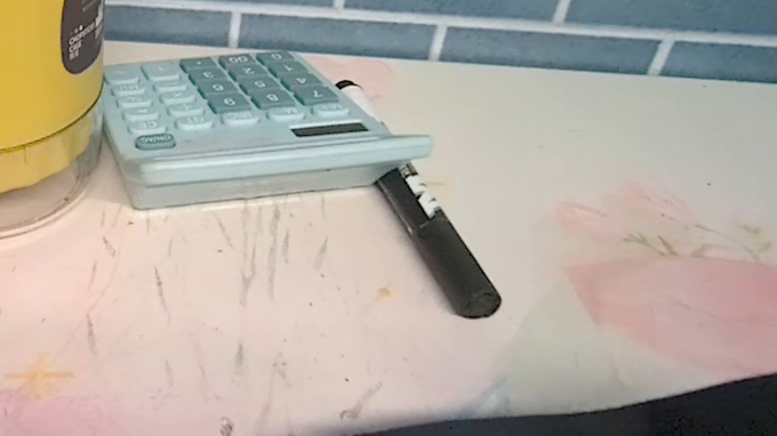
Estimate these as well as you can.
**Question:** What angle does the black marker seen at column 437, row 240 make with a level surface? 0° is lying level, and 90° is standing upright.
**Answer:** 4°

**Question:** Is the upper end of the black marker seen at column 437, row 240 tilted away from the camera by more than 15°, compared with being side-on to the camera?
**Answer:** yep

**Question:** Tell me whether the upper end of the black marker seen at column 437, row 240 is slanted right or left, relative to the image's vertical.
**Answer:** left

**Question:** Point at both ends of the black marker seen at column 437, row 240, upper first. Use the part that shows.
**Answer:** column 391, row 168 and column 486, row 317

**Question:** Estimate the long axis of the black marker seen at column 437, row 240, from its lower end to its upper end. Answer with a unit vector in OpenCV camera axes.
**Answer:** (-0.38, -0.67, 0.64)

